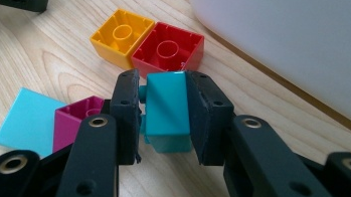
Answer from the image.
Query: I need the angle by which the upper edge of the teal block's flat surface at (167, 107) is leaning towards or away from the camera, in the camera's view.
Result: 22 deg away.
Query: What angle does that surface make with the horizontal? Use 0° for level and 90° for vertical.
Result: 8 deg.
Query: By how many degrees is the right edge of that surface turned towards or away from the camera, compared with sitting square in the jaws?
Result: 4 deg towards.
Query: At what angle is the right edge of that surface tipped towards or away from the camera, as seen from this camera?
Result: 2 deg away.
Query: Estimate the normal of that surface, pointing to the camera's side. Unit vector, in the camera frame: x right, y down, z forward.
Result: (0.06, -0.41, -0.91)
